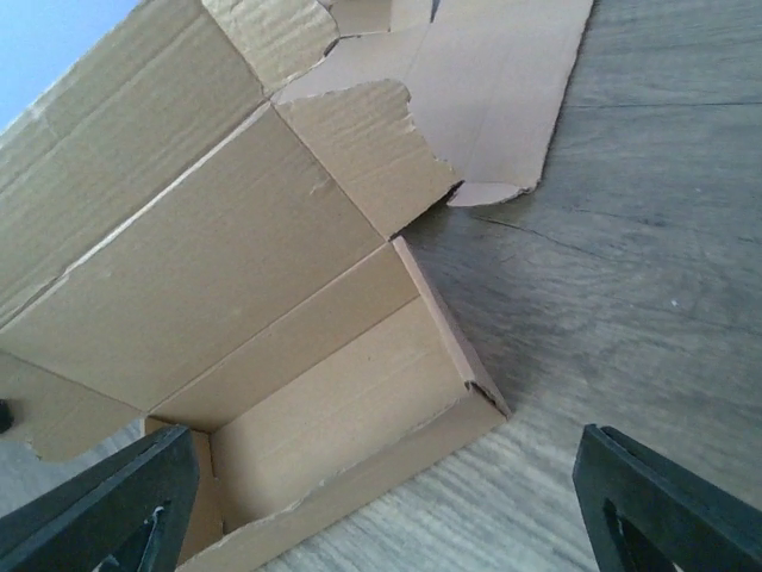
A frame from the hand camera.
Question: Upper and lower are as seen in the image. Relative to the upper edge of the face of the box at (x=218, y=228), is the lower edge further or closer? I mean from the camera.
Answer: Further

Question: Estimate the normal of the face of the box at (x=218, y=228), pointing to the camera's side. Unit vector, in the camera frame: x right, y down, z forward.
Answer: x=0.34, y=0.68, z=-0.65

